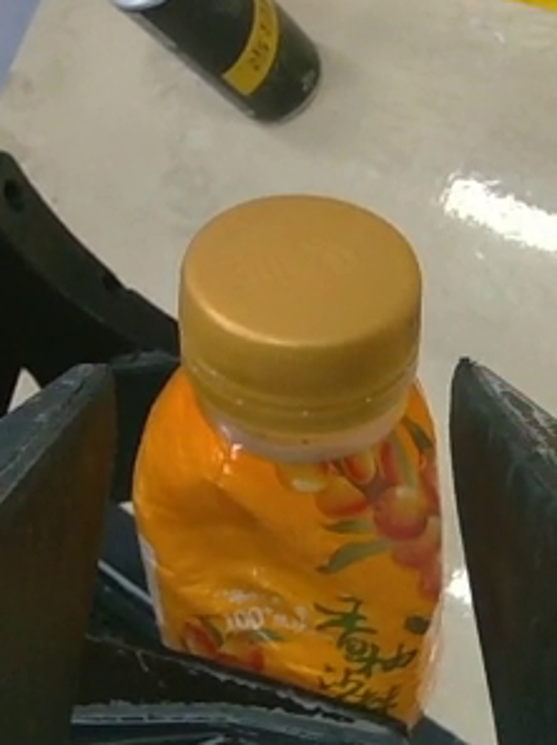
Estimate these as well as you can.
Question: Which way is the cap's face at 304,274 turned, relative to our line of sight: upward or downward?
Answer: Up.

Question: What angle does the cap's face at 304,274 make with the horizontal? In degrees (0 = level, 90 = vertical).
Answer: 44°.

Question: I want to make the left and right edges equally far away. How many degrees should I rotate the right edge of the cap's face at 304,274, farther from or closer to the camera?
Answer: Turn it 1° farther from the camera.

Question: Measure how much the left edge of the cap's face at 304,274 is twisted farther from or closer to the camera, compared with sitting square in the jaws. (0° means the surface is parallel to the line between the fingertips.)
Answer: 1° farther.

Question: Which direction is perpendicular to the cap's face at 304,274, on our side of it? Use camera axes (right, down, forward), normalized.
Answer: x=-0.03, y=-0.69, z=-0.73

